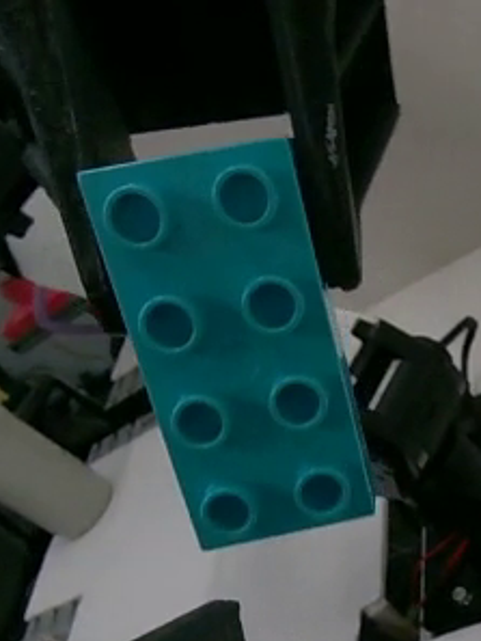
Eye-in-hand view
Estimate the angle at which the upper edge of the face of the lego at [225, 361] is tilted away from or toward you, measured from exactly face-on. toward by 3°
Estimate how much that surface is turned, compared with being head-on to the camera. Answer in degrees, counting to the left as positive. 12
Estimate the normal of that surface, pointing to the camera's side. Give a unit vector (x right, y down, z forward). [-0.19, 0.01, -0.98]
